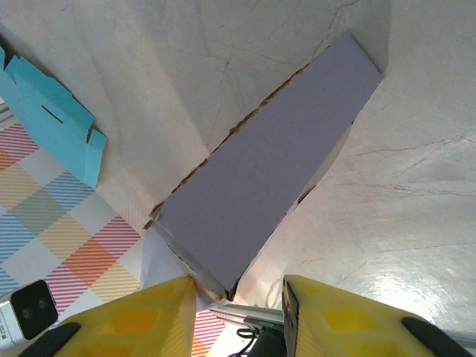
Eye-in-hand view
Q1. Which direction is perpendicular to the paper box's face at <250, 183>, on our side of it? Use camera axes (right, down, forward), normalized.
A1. x=0.32, y=-0.34, z=-0.88

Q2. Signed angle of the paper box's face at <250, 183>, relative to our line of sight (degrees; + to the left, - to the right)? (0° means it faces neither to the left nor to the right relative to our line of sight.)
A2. -22

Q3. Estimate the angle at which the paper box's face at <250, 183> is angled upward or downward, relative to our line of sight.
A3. Up by 21°.

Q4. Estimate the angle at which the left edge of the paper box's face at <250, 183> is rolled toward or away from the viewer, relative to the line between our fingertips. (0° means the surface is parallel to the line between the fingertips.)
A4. Toward by 19°.

